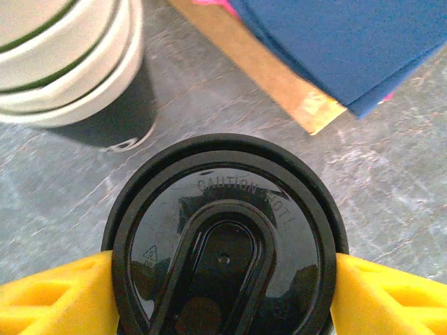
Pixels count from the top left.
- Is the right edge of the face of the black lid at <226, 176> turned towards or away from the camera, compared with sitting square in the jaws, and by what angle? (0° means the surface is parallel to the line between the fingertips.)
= 0°
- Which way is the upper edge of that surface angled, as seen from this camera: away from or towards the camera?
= Away
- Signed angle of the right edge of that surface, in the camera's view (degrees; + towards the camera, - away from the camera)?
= 0
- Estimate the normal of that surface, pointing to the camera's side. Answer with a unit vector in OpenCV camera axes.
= [0.00, -0.20, -0.98]
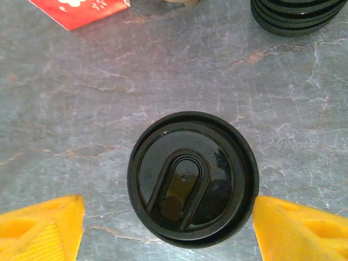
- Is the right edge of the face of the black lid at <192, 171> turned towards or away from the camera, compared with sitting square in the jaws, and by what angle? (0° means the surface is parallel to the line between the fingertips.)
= Towards by 17°
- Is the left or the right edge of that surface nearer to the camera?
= Right
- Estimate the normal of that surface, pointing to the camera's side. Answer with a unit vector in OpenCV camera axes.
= [-0.28, -0.12, -0.95]
